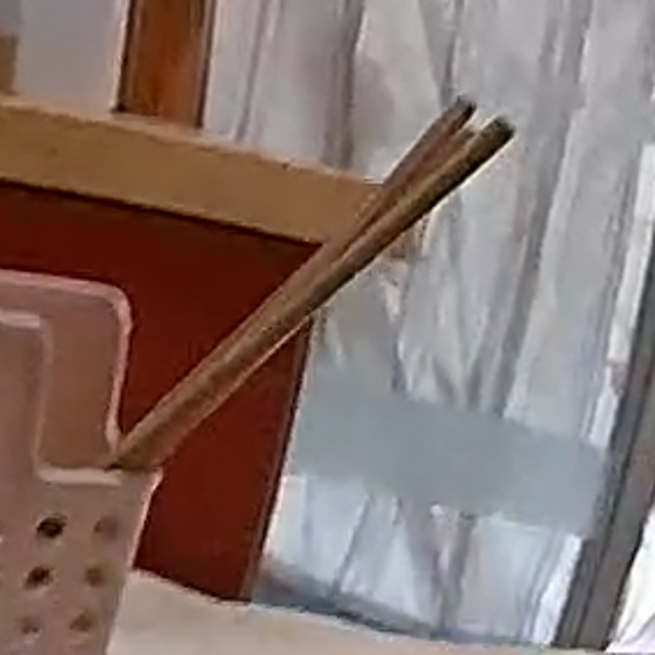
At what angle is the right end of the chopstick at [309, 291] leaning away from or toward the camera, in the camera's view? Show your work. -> Ends: right [494, 108]; left [117, 471]
Axis, left to right (right, down, forward): x=0.74, y=-0.66, z=-0.16
Result: 9° toward the camera
